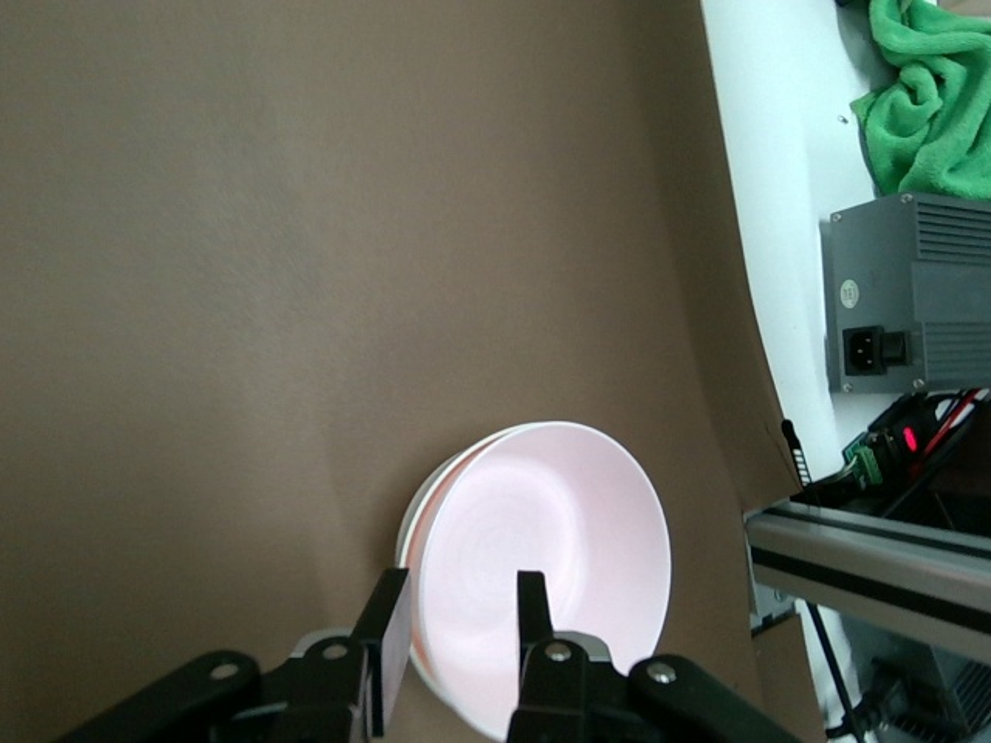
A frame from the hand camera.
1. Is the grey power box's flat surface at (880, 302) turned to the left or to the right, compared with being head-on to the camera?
Left
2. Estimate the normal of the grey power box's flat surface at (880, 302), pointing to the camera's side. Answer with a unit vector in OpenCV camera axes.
(-0.89, 0.02, -0.46)
